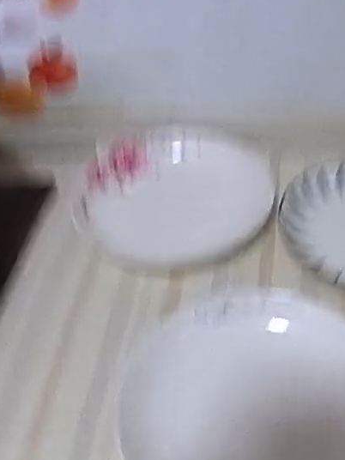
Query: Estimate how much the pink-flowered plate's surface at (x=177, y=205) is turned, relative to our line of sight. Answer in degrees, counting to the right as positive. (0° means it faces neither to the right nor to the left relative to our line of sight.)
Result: -8
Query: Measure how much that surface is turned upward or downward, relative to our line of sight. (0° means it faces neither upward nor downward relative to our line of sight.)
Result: 49 degrees up
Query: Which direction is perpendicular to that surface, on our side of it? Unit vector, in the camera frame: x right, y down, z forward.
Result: [-0.10, -0.72, -0.69]
